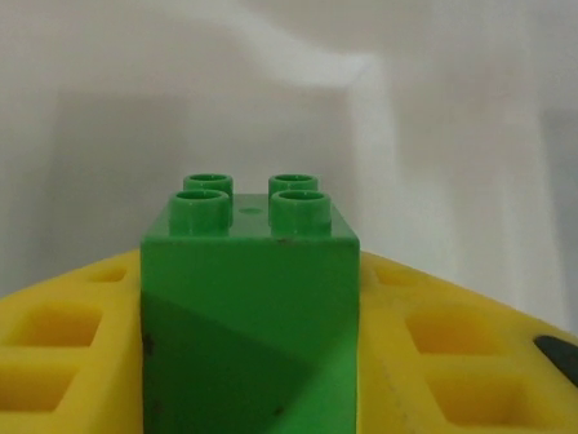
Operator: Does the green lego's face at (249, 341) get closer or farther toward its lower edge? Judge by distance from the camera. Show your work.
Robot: Normal (right, down, forward): [0.06, 0.24, -0.97]
Result: Farther
